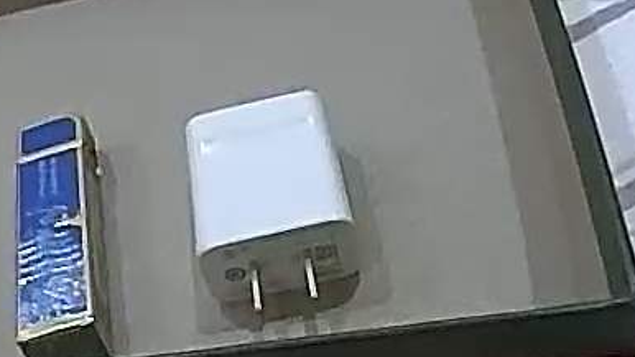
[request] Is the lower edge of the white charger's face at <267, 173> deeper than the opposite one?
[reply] no
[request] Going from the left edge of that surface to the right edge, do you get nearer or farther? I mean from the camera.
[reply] nearer
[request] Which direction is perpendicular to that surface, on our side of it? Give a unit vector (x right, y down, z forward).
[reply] x=-0.16, y=-0.69, z=-0.71
